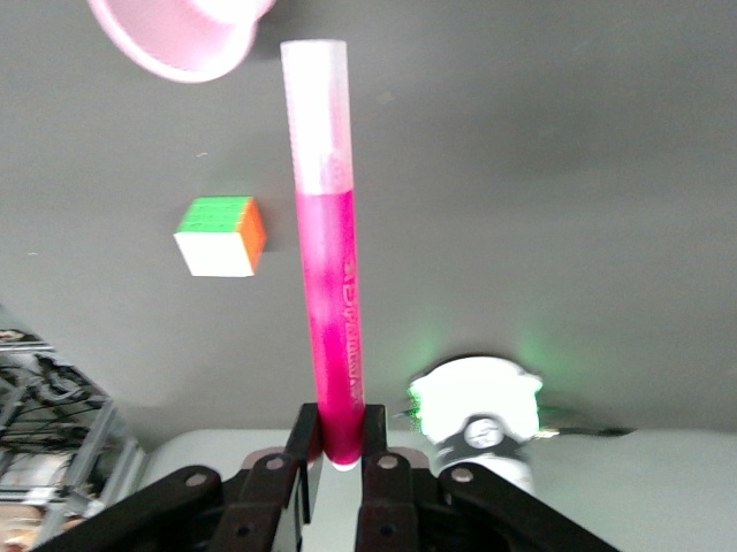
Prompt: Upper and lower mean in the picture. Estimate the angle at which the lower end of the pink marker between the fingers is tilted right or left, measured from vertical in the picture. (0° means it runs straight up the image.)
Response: Right by 4 degrees.

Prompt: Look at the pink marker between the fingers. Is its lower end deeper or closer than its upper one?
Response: Deeper.

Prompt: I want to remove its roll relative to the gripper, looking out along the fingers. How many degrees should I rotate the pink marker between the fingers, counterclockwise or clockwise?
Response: Turn it clockwise by 1 degree.

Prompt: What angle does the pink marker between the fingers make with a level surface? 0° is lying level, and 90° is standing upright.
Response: 26 degrees.

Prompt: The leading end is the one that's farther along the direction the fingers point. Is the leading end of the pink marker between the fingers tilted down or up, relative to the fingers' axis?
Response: Down.

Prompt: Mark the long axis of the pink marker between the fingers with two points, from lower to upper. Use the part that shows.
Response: 343,469 and 314,41

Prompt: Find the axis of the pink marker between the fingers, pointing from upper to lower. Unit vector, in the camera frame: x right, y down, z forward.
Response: [0.03, 0.94, 0.34]

